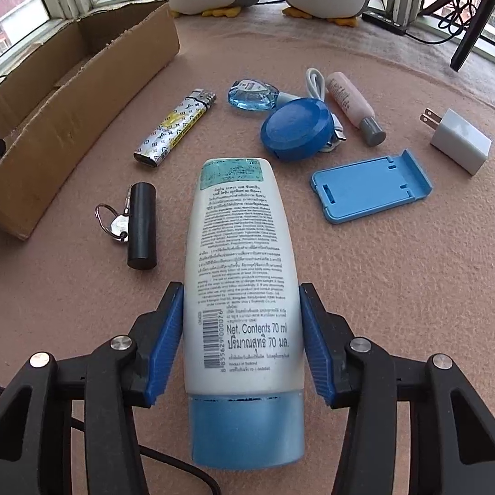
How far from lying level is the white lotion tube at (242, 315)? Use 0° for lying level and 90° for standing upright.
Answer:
0°
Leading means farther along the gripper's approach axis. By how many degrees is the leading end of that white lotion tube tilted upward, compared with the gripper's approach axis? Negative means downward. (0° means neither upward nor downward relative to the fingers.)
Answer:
45
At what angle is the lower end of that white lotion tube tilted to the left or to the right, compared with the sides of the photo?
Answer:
1° right
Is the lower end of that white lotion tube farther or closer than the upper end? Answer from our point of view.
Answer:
Closer
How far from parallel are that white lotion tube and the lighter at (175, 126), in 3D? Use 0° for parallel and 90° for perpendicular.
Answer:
29°
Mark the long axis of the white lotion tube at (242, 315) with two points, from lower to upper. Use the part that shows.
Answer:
(245, 470) and (239, 157)
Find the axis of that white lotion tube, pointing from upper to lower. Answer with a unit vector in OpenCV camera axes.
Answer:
x=0.03, y=0.91, z=-0.41
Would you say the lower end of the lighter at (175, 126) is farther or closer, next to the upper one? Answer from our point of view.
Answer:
Closer
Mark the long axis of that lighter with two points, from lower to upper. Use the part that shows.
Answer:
(141, 164) and (210, 89)
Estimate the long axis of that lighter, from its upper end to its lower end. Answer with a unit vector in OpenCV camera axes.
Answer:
x=-0.45, y=0.82, z=-0.34
